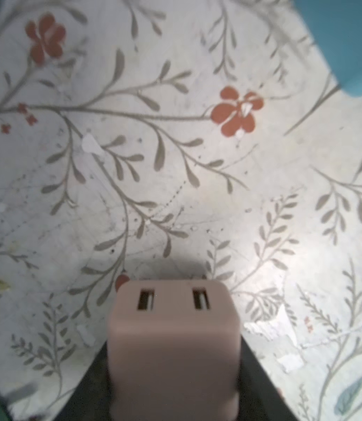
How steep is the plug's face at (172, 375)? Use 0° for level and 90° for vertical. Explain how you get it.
Normal (right, down, forward): [0.03, 0.14, -0.99]
Up: [0.03, 0.12, -0.99]
Result: 1 deg.
